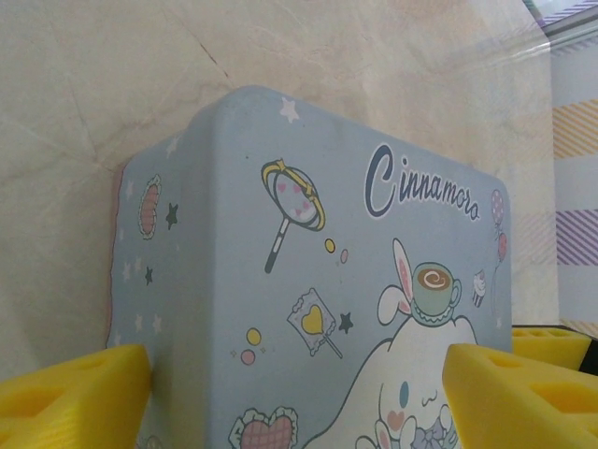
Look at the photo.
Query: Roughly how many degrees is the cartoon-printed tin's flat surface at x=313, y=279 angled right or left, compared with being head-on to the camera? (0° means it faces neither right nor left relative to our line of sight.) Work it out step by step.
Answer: Normal (right, down, forward): (0.67, -0.05, -0.74)
Result: right by 44 degrees
